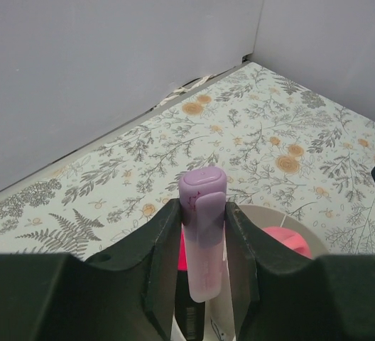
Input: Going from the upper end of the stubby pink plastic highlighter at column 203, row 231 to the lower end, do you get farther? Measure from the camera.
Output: Yep
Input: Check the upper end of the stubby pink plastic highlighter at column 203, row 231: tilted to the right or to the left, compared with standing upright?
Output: To the left
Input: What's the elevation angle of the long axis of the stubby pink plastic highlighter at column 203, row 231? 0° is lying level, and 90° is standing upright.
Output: 78°
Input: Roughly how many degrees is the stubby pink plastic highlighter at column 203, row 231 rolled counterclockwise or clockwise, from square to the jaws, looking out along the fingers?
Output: 0°
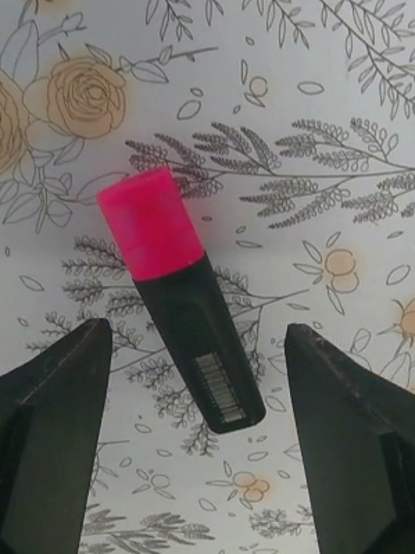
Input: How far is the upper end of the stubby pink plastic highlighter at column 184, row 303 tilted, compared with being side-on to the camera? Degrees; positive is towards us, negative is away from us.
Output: 26
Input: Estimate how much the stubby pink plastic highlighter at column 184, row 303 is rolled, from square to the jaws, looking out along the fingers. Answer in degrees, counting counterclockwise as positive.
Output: 23
